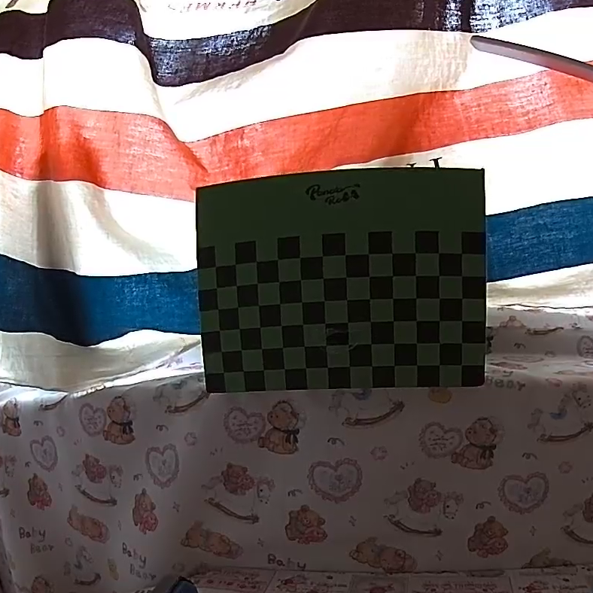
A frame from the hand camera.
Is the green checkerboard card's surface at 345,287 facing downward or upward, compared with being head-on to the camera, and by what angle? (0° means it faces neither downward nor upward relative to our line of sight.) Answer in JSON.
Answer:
{"direction": "down", "degrees": 1}
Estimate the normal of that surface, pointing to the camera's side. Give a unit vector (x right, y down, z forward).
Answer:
x=-0.21, y=0.04, z=-0.98
